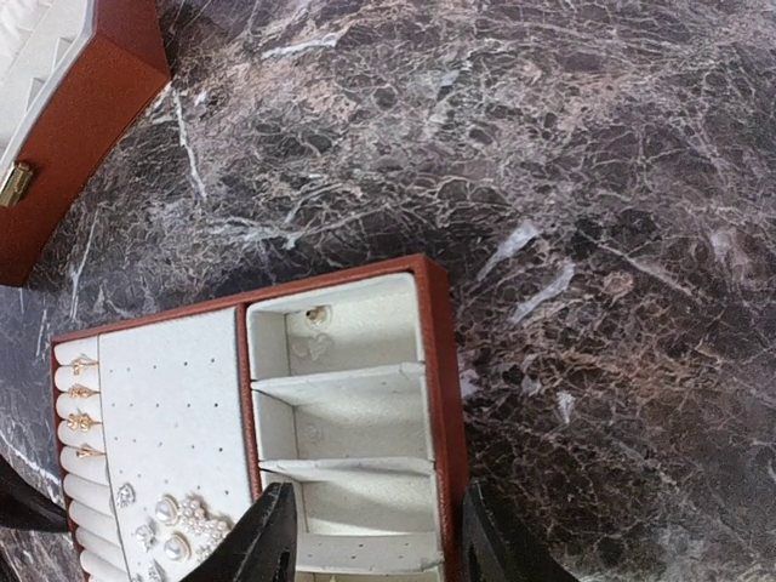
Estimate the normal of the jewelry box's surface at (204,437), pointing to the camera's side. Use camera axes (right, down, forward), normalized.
(-0.37, -0.15, -0.92)
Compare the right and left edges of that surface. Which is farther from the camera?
left
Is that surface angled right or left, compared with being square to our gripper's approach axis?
left
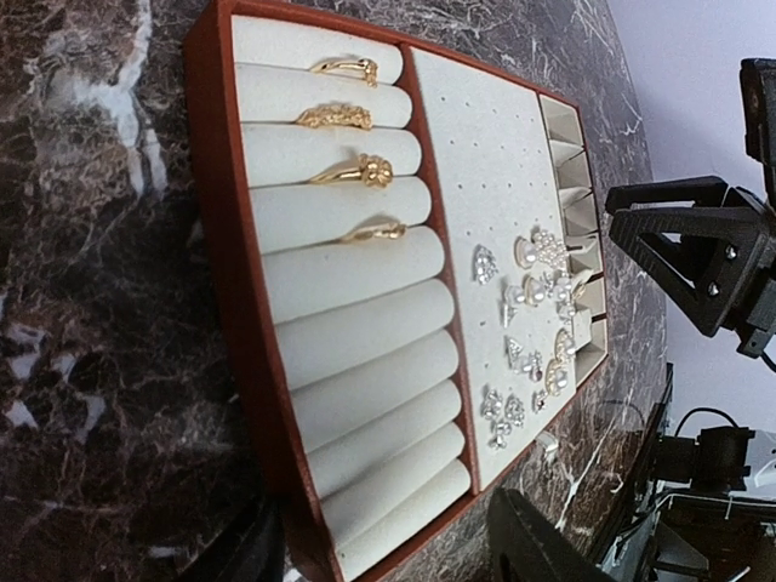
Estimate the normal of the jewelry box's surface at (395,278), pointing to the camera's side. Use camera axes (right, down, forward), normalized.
(0.68, -0.02, -0.74)
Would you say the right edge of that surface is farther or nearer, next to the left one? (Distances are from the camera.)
farther
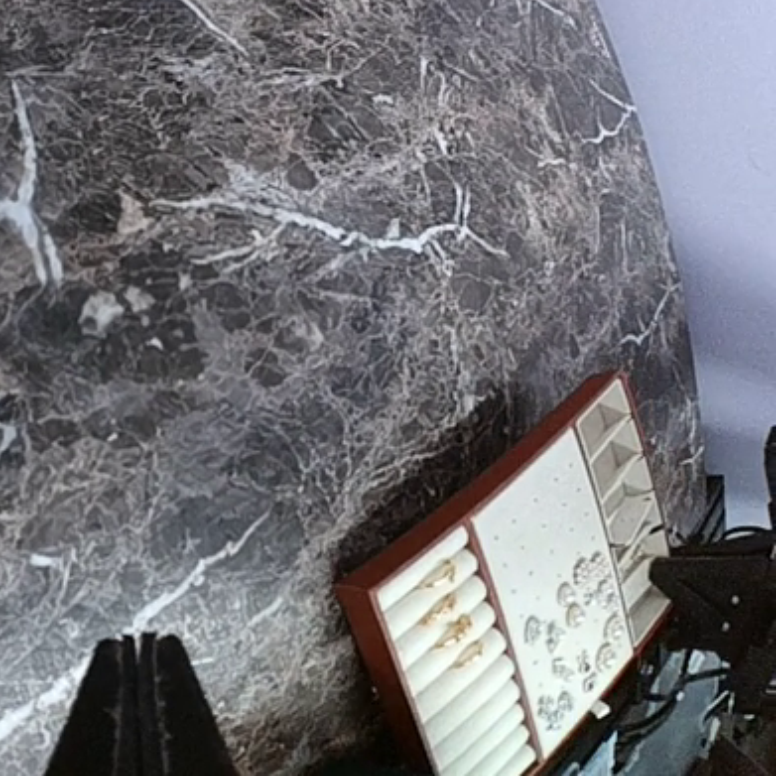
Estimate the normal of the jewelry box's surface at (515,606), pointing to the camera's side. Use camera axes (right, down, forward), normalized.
(0.61, -0.12, -0.78)
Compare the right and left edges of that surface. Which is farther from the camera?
right
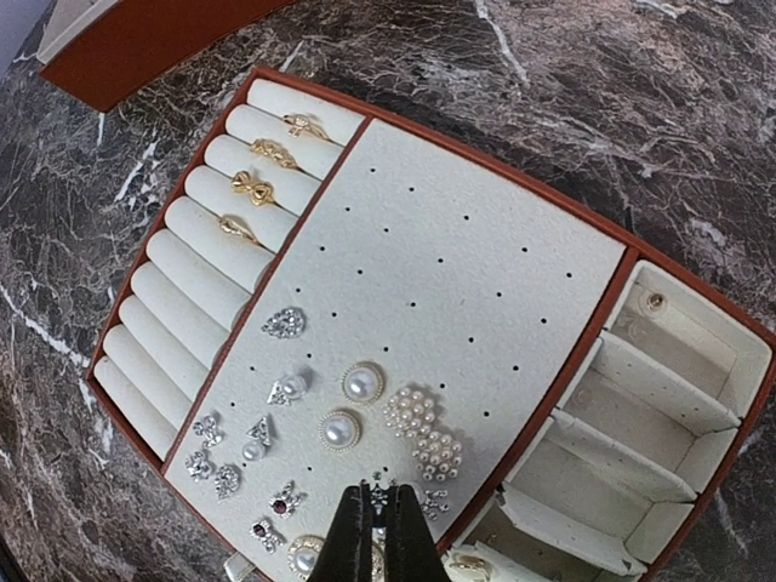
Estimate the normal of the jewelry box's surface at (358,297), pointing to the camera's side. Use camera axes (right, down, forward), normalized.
(-0.26, -0.17, -0.95)
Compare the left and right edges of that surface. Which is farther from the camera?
left
